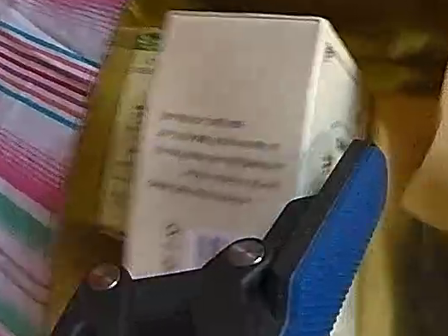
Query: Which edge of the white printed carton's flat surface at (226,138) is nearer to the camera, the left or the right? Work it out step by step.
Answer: Normal (right, down, forward): x=-0.51, y=-0.17, z=-0.84
Result: The right edge.
